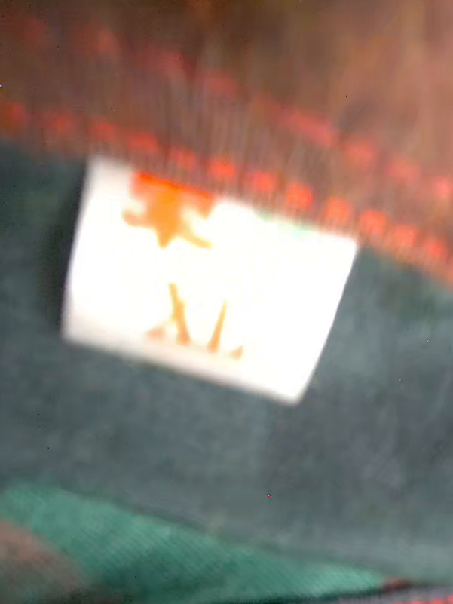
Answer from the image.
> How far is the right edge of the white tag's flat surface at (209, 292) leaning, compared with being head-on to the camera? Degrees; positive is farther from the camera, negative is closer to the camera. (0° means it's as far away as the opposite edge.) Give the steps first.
Normal (right, down, forward): x=-0.04, y=0.13, z=-0.99
Result: -4
